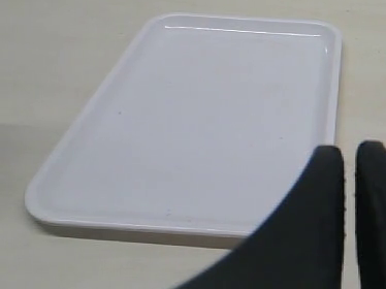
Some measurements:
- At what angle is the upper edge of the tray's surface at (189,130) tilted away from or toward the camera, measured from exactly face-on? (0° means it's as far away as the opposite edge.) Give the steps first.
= Normal (right, down, forward): x=-0.13, y=-0.71, z=-0.69
Result: away by 47 deg
